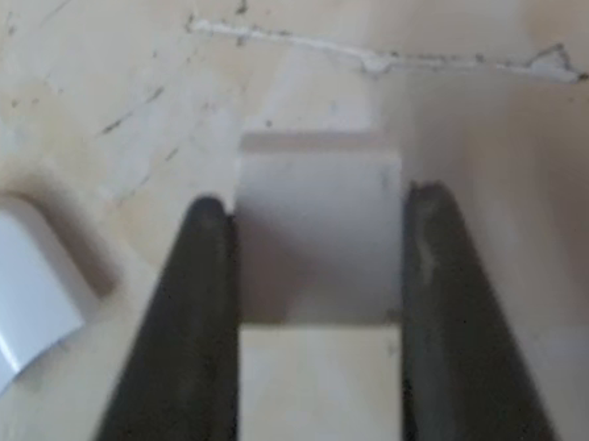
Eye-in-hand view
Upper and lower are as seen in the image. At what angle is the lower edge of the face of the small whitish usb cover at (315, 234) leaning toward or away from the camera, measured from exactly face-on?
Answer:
16 degrees away from the camera
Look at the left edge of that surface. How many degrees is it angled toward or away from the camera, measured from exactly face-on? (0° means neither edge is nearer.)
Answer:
3 degrees toward the camera
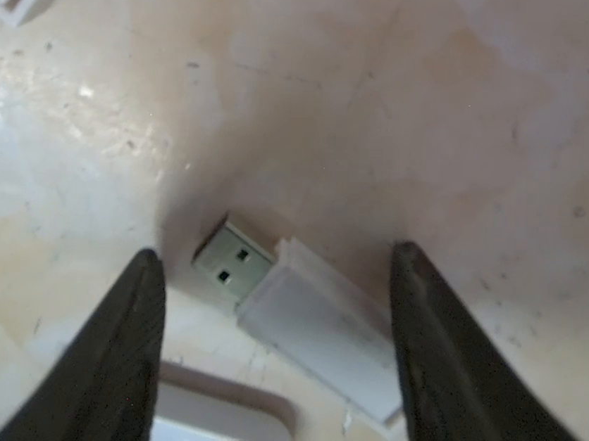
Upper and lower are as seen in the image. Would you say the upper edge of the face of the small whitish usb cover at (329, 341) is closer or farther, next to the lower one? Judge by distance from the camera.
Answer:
closer
